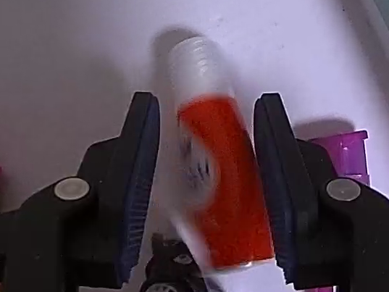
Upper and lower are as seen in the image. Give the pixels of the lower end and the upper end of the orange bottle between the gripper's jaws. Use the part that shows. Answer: [243, 265] and [191, 38]
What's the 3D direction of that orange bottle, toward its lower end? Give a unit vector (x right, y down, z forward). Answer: x=0.17, y=0.90, z=-0.40
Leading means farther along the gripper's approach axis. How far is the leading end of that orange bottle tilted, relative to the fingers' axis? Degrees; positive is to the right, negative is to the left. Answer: -12
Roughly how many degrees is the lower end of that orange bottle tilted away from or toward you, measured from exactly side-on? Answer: 24° toward
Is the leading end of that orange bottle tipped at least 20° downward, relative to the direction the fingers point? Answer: no
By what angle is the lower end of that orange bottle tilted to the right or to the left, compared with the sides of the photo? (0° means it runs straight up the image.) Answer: 13° right
